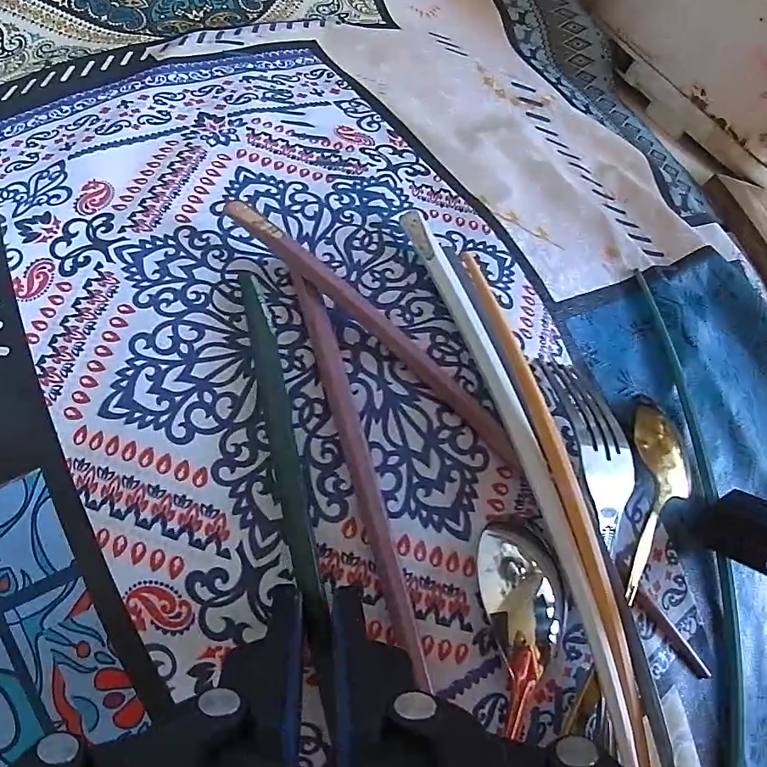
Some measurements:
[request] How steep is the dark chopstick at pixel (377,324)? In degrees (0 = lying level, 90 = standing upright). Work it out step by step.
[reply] Ends: left (227,202); right (518,458)
Axis, right to left (right, down, forward): (-0.74, -0.68, 0.03)
Up: (0.29, -0.44, -0.85)
Result: 3 deg
